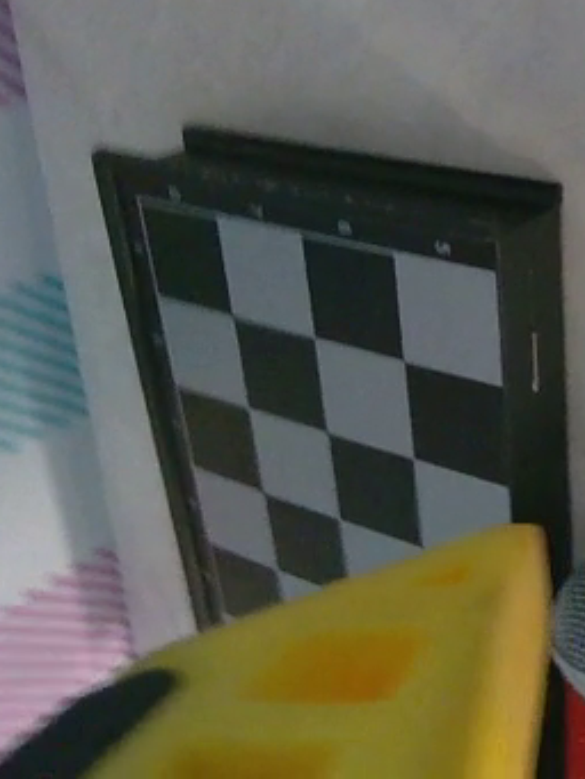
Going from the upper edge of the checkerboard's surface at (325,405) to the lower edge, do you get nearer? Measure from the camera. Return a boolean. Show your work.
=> Normal (right, down, forward): (-0.68, 0.44, -0.58)
Result: false
